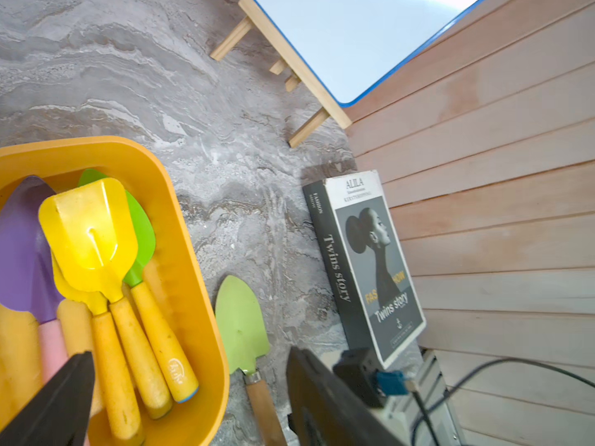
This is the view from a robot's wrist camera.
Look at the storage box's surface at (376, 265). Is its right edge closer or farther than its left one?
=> Farther
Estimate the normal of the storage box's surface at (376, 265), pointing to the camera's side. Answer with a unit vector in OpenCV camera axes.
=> [0.76, -0.19, -0.62]
